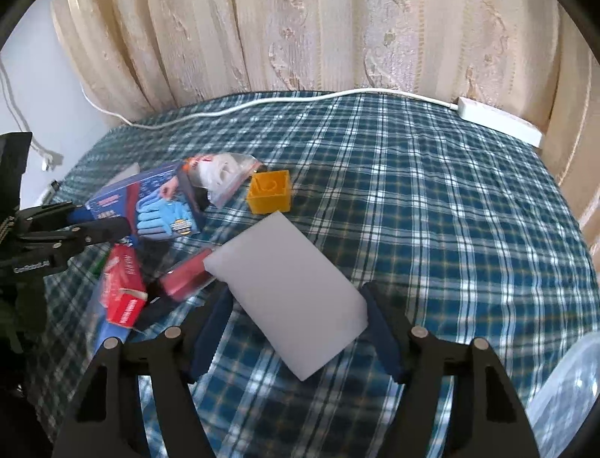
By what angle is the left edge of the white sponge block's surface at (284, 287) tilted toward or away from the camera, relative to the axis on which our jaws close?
Away by 6 degrees.
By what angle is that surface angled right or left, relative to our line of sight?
Left by 9 degrees.
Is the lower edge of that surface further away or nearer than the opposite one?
Nearer.
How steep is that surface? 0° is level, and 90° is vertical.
4 degrees.
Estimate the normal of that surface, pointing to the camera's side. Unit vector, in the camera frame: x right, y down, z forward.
[-0.09, -0.59, -0.81]
